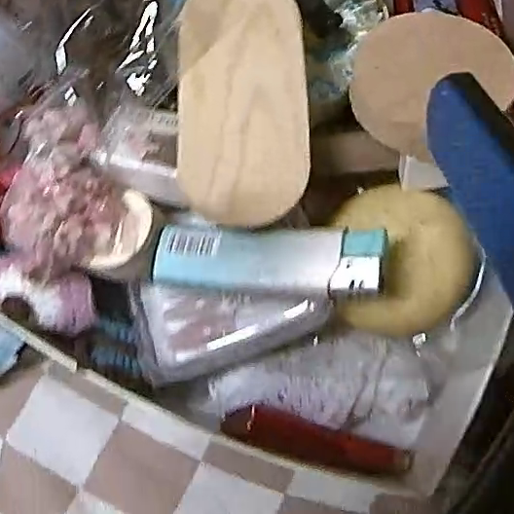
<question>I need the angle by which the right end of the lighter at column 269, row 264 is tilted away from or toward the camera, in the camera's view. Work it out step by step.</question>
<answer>Ends: right column 389, row 265; left column 149, row 254
Axis, left to right (right, down, forward): [0.94, 0.06, -0.34]
Result: Toward by 20°.</answer>
